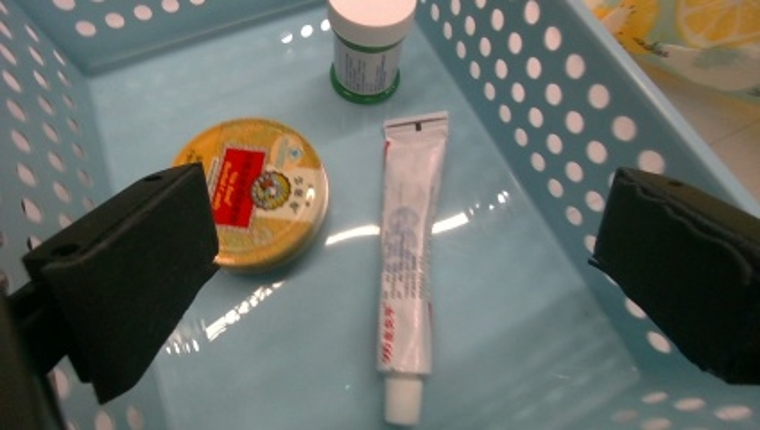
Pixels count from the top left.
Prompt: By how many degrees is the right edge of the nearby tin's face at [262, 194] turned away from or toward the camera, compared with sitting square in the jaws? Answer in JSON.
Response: {"direction": "away", "degrees": 2}

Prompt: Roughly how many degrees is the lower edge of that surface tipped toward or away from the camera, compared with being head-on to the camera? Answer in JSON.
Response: {"direction": "toward", "degrees": 23}

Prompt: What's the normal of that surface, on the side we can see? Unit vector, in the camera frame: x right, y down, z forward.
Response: x=0.03, y=-0.34, z=-0.94

